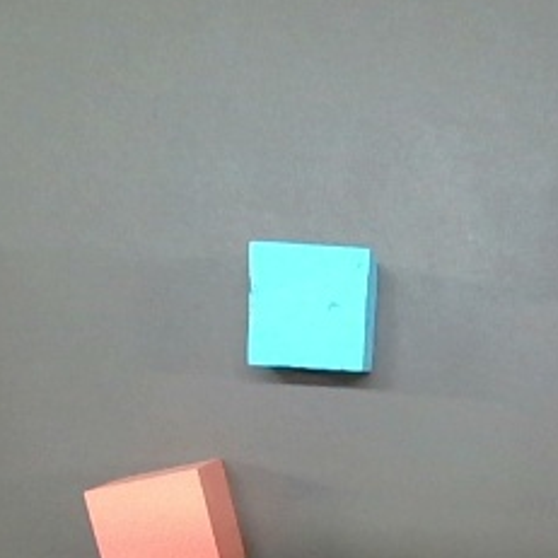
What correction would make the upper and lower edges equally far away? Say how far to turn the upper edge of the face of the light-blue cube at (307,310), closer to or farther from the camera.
Turn it 4° closer to the camera.
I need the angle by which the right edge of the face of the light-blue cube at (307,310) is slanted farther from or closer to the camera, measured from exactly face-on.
4° closer.
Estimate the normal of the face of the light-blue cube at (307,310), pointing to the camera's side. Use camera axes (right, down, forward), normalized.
(-0.11, -0.11, -0.99)
